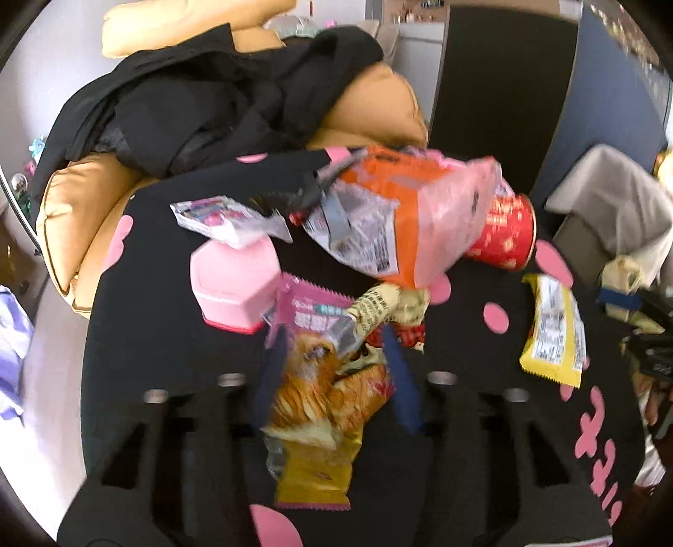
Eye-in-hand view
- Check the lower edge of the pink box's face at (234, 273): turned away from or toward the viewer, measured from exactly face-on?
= Toward.
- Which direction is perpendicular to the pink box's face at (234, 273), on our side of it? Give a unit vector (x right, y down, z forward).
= [0.12, -0.57, -0.81]
